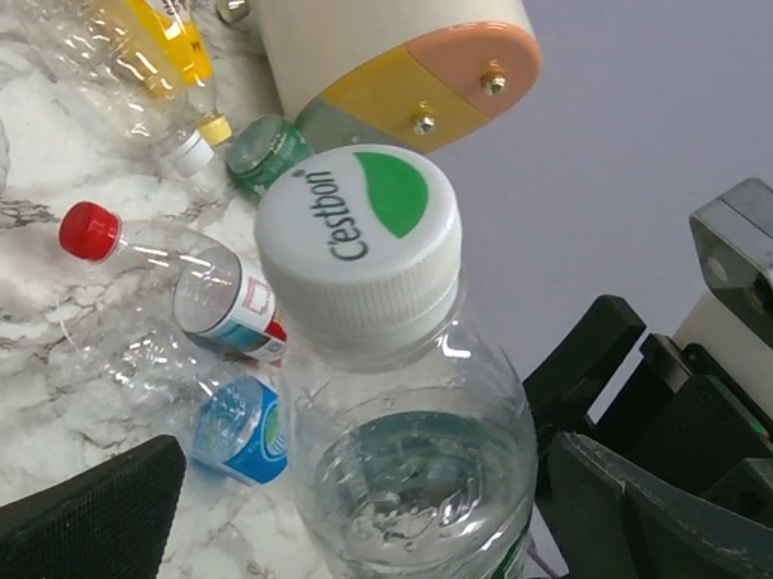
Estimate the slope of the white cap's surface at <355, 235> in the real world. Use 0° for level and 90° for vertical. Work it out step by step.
Normal (right, down, forward): (-0.21, -0.58, -0.79)
Up: (0.84, -0.32, -0.43)
Result: 70°.
